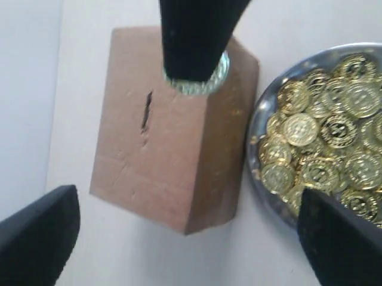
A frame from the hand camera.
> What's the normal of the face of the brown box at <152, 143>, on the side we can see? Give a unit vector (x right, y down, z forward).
(-0.54, -0.05, -0.84)
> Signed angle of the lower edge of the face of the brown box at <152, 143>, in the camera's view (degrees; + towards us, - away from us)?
3
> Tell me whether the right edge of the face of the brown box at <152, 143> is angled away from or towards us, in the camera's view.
Towards.
